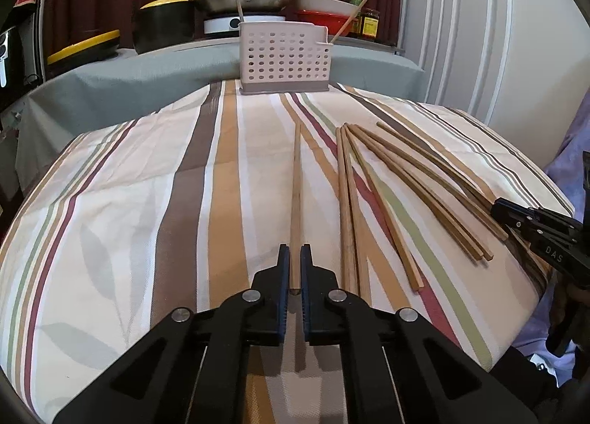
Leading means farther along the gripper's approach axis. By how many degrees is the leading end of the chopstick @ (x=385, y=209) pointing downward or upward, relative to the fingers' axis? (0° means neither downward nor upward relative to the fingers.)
25° up

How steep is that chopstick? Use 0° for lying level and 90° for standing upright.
1°

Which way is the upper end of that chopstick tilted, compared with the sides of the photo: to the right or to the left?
left

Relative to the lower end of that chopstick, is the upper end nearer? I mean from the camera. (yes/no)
no

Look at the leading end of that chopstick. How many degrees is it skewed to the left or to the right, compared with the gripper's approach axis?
3° left

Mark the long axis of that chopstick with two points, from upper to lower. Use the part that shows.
(x=344, y=129) and (x=418, y=291)

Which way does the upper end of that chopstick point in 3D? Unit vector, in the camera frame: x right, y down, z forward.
[-0.04, -0.70, 0.71]

